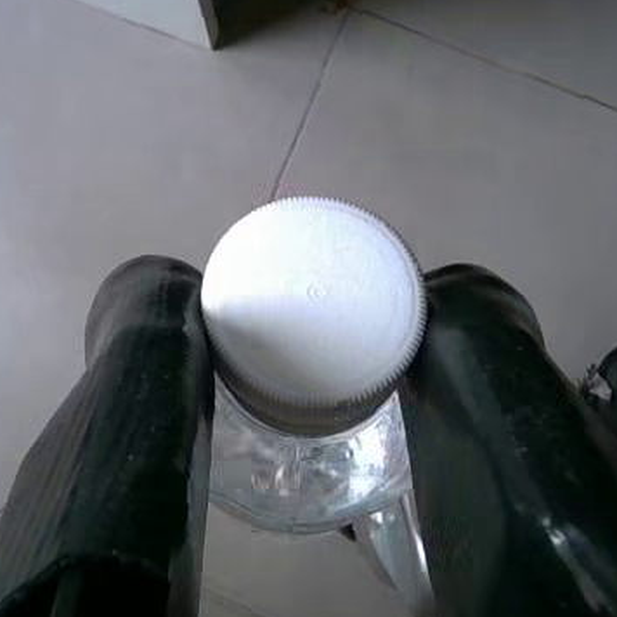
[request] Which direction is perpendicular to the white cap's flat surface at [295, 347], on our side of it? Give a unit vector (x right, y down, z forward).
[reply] x=0.04, y=-0.15, z=-0.99
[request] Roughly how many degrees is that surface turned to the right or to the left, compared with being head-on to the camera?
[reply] Right by 1 degree.
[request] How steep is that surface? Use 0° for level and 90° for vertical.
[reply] 12 degrees.
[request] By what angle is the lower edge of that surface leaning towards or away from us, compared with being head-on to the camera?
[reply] Towards by 5 degrees.
